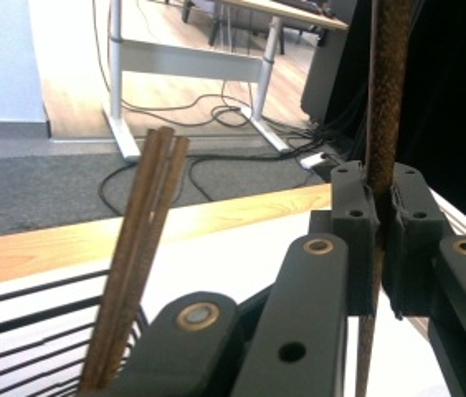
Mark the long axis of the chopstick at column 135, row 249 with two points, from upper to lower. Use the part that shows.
column 171, row 128 and column 93, row 391
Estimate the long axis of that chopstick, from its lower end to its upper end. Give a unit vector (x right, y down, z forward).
[0.22, -0.96, 0.17]
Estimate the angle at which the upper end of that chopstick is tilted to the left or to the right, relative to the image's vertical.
17° right
